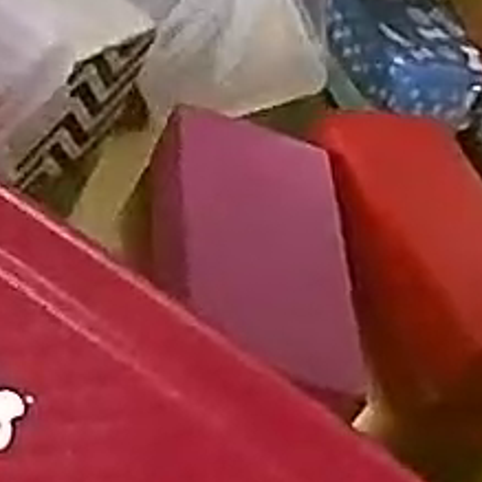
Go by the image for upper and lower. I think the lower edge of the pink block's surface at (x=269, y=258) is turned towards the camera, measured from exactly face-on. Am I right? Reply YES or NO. YES
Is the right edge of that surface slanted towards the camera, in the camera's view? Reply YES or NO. NO
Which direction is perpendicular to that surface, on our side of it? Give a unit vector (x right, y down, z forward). [0.38, -0.67, -0.64]
